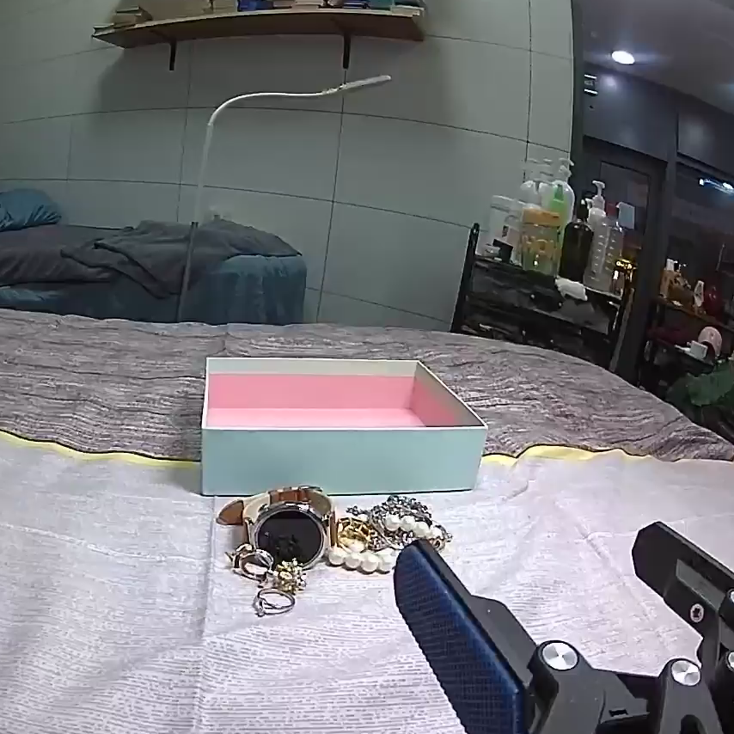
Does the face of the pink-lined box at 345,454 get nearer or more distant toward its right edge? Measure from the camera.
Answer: more distant
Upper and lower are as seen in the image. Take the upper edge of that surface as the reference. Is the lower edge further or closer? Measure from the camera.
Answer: further
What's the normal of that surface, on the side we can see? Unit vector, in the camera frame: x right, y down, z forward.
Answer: (0.26, 0.30, -0.92)
